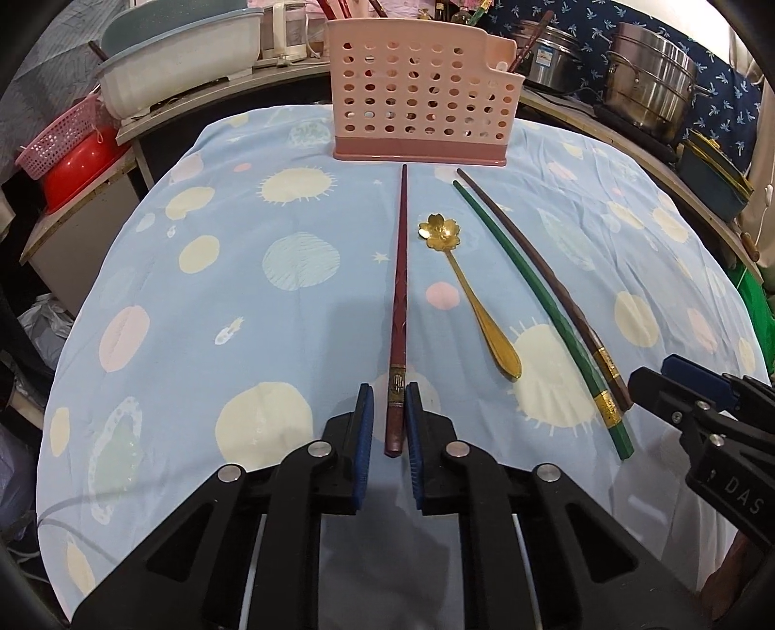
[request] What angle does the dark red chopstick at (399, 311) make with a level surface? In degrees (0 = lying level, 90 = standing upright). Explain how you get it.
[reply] Ends: upper (404, 164); lower (393, 457)
Axis, lower to upper (right, down, forward): (0.06, -0.80, 0.59)
Up: (0.04, -0.59, -0.81)
Result: 0 deg
